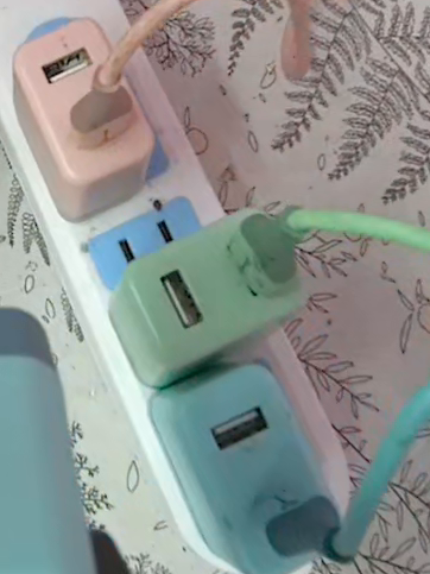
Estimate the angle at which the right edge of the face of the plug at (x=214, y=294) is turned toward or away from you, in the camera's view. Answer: 10 deg away
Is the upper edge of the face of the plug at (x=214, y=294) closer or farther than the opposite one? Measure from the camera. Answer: farther
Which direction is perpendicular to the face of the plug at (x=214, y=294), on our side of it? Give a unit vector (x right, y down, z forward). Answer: (0.18, -0.18, -0.97)
